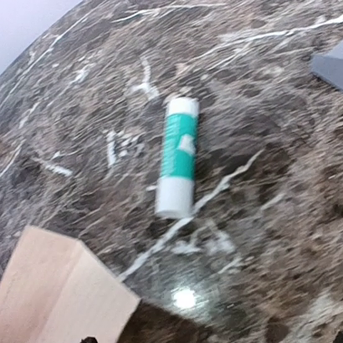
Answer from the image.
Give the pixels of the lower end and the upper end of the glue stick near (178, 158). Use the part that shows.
(172, 218) and (184, 97)
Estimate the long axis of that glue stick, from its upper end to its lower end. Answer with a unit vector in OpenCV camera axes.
[-0.10, 0.93, -0.36]
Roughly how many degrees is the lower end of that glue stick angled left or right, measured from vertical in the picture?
left by 6 degrees
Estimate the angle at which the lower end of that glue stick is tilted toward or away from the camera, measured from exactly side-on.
toward by 25 degrees
